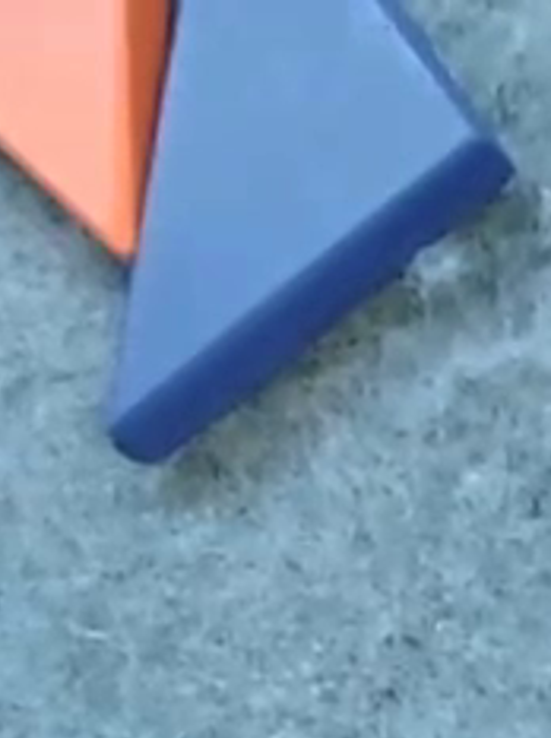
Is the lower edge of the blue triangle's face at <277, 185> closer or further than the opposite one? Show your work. Normal (right, down, forward): [-0.45, -0.28, -0.85]
Result: Closer
